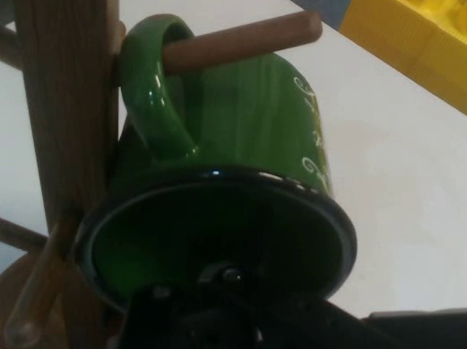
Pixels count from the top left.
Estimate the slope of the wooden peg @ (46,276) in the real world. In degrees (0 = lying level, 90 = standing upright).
30 deg
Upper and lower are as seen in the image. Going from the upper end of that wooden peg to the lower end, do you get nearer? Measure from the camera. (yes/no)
Yes
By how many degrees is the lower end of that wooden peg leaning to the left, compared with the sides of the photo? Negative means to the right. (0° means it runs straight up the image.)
20
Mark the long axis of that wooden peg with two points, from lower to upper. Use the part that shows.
(19,348) and (71,208)
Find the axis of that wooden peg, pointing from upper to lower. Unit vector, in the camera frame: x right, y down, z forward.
[0.09, 0.43, -0.90]
